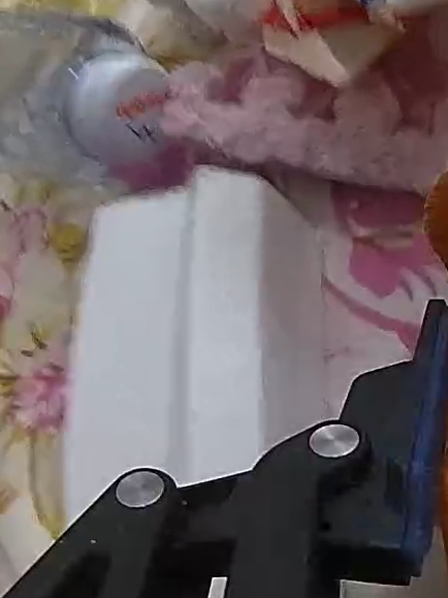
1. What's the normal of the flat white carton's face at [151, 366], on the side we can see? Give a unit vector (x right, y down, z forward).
(-0.66, -0.25, -0.71)
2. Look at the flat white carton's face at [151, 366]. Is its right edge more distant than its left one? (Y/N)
N
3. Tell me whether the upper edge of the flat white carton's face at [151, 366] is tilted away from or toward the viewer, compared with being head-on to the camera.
Away.
